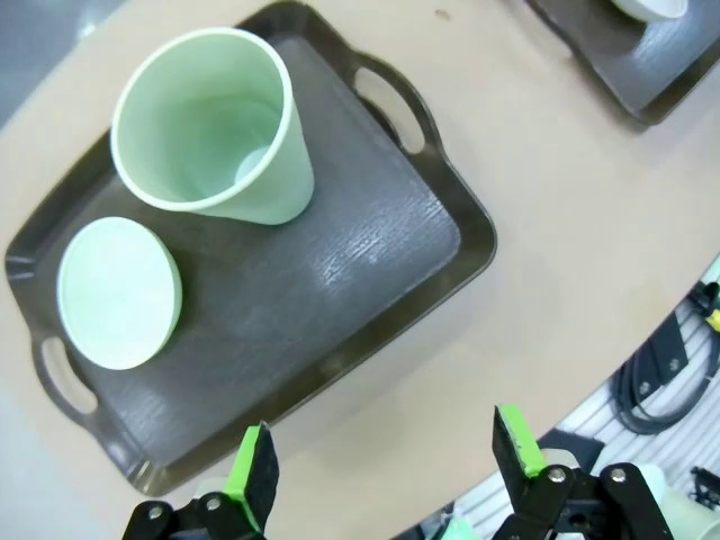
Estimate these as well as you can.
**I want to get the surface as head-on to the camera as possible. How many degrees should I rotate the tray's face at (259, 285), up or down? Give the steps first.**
Normal (right, down, forward): [-0.02, 0.00, -1.00]
Result: Turn it up by 2°.

